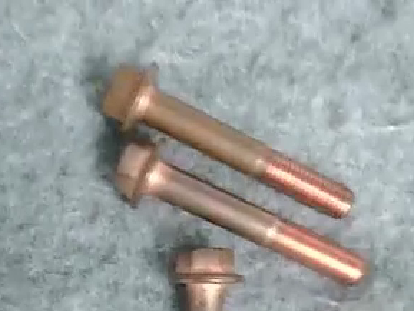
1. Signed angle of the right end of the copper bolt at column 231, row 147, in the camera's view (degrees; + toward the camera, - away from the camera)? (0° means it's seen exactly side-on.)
-4
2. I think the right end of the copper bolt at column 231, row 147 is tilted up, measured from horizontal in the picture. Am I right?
No
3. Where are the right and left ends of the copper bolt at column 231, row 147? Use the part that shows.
column 349, row 209 and column 110, row 82
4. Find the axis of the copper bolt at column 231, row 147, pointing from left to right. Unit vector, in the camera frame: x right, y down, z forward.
[0.89, 0.45, 0.04]
